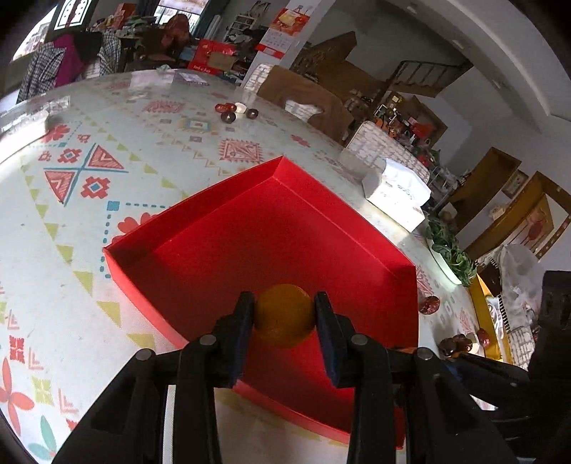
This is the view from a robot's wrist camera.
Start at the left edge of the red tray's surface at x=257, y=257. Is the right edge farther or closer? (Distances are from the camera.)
Farther
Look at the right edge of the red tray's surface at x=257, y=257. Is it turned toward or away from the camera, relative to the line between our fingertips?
Away from the camera
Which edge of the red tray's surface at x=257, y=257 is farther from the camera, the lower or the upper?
The upper edge
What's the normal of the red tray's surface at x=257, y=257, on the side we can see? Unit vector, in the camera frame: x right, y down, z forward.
[0.47, -0.63, -0.62]
